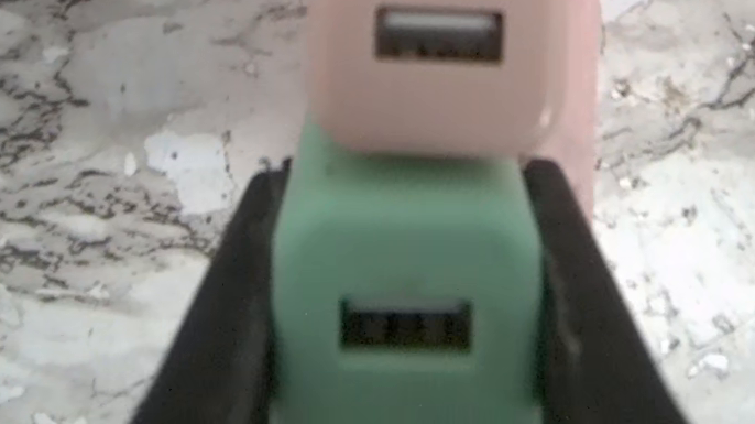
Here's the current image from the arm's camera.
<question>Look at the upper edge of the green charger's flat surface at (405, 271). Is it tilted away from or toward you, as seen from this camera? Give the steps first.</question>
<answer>Normal (right, down, forward): [0.01, 0.49, -0.87]
Result: Toward.</answer>
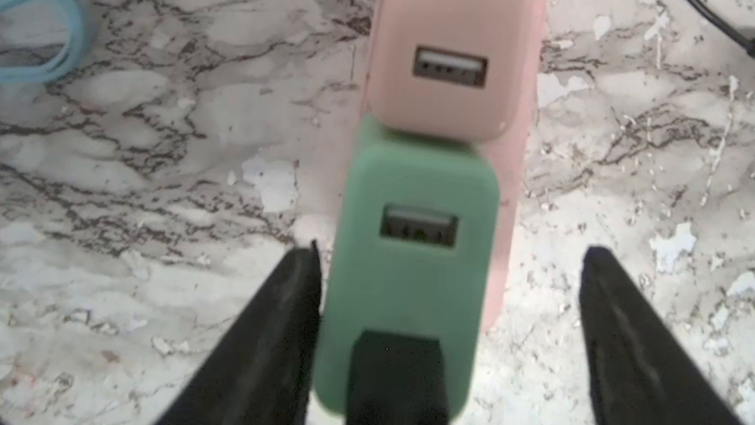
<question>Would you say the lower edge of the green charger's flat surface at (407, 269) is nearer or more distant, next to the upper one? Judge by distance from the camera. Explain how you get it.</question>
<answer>Normal (right, down, forward): [-0.06, 0.26, -0.96]
Result: More distant.</answer>
